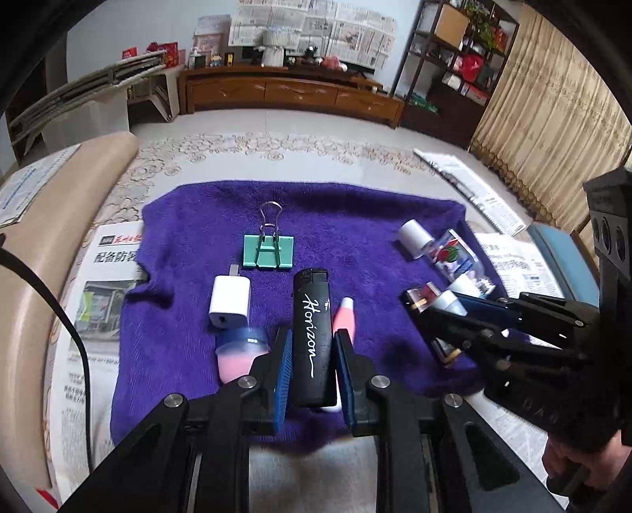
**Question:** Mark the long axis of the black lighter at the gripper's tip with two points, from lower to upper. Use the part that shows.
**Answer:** (313, 407) and (309, 268)

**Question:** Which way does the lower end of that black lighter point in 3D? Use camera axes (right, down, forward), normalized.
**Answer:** x=0.04, y=0.83, z=-0.56

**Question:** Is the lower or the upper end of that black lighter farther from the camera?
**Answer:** Upper.

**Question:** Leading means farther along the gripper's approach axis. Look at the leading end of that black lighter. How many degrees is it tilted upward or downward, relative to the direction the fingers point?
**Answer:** 45° up.

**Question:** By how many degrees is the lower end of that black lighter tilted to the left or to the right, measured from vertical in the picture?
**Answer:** 2° right.

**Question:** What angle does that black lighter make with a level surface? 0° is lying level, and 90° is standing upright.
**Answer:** 6°.

